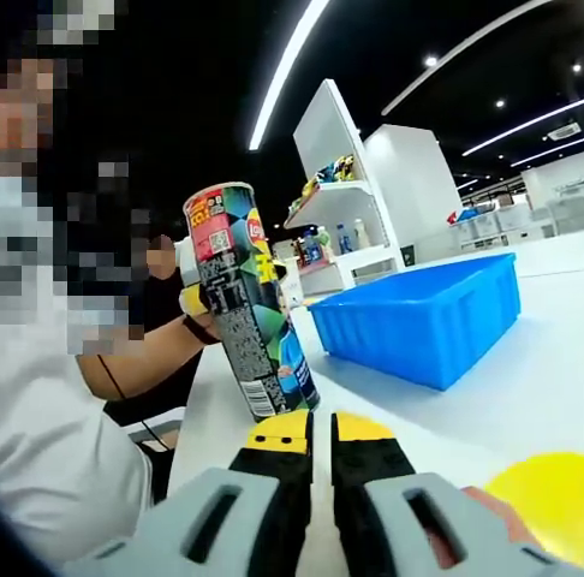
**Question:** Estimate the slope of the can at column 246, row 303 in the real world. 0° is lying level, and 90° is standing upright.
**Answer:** 89°

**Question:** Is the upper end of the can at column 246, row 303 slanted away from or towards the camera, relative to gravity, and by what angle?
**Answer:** 0°

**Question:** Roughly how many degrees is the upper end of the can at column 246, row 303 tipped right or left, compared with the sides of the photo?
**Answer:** 17° left

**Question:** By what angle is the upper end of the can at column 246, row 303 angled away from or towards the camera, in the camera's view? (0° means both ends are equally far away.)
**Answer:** 1° towards the camera

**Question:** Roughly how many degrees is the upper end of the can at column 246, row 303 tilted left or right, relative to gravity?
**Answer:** 1° right

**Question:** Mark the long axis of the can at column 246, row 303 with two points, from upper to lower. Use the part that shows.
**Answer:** column 216, row 185 and column 289, row 418

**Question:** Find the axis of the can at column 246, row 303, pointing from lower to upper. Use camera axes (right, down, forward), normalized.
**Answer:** x=-0.29, y=-0.96, z=-0.01

